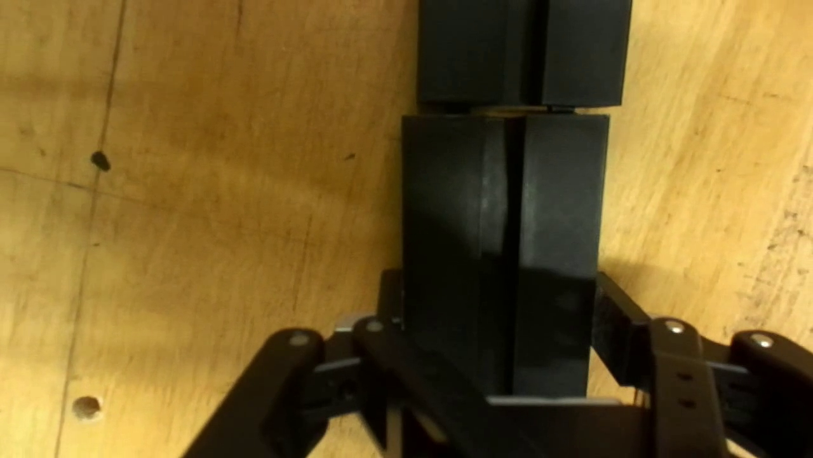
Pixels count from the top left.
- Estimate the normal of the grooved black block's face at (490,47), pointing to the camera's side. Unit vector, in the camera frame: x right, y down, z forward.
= x=-0.04, y=0.21, z=-0.98
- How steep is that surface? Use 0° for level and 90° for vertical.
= 5°
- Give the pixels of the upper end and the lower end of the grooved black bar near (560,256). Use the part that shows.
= (572,114) and (548,400)
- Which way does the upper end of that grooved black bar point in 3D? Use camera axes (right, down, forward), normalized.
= x=0.00, y=-0.97, z=-0.23
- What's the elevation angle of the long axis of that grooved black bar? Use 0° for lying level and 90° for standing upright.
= 2°
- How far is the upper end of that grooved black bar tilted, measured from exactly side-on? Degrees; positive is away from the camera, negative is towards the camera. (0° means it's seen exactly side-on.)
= -17
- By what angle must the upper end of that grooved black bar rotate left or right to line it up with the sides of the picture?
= Turn it left by 5°
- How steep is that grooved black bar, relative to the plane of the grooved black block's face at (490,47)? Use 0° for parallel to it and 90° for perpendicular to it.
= 1°
